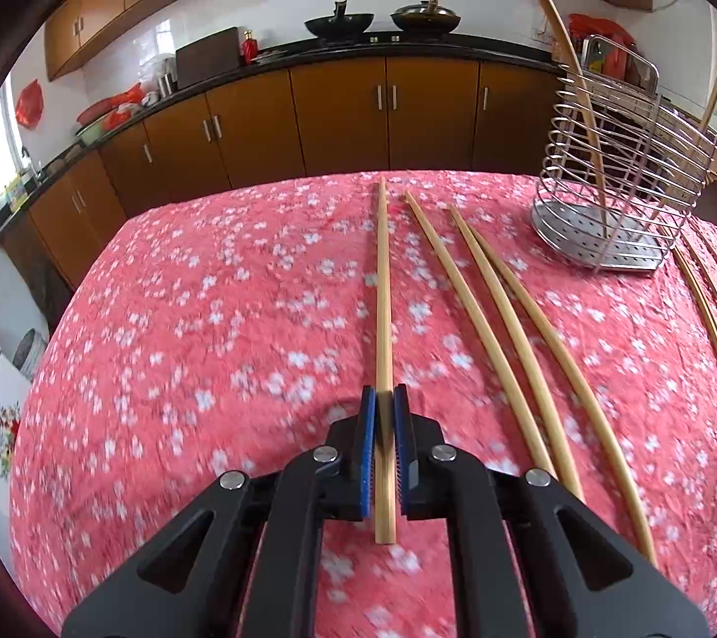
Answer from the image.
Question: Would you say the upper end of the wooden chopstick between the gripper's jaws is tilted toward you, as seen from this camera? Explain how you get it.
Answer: Ends: upper (382, 176); lower (386, 544)
Axis, lower to upper (right, down, forward): (0.04, -0.78, 0.63)
Result: No

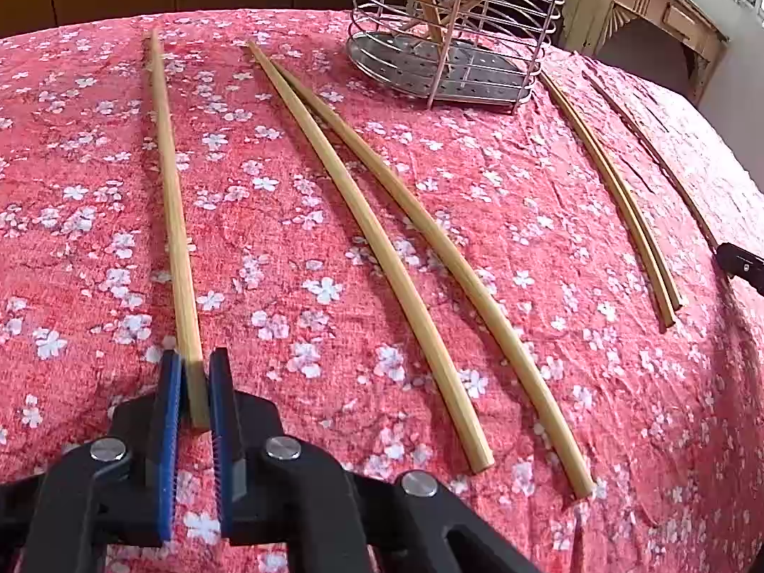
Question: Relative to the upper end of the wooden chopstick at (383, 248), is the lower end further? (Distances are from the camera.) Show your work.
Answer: Ends: lower (483, 470); upper (249, 42)
Axis, upper to lower (right, down, forward): (0.42, 0.80, -0.43)
Result: No

